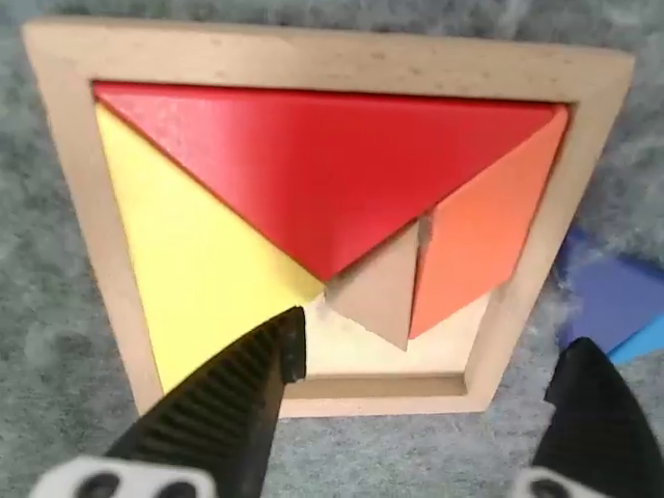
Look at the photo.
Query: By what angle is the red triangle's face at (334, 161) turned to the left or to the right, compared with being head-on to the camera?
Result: Right by 5°
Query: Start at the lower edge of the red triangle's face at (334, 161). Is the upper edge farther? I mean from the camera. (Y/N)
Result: N
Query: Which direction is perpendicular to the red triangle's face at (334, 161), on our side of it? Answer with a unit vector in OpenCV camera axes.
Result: [0.07, 0.59, -0.80]
